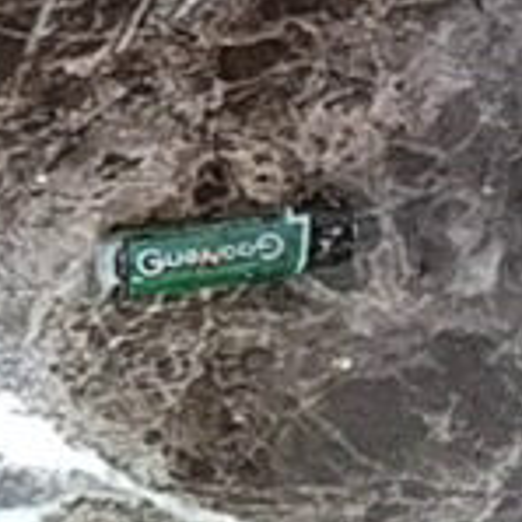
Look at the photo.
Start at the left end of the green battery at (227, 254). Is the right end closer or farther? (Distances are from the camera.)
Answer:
Farther
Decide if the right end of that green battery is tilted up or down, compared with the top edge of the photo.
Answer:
Up
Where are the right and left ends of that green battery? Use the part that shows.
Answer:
(356, 232) and (99, 272)
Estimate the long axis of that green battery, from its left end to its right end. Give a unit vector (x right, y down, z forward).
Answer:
(0.96, -0.11, 0.26)
